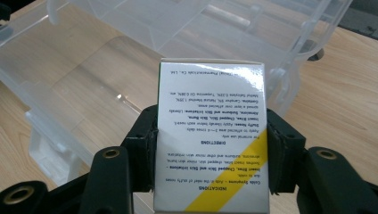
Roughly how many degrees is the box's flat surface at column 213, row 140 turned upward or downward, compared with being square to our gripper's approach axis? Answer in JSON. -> {"direction": "up", "degrees": 30}
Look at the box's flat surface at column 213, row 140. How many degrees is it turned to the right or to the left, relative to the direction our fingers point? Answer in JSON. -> {"direction": "left", "degrees": 2}
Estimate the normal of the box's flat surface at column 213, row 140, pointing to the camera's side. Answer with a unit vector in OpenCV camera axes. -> (-0.02, -0.21, -0.98)
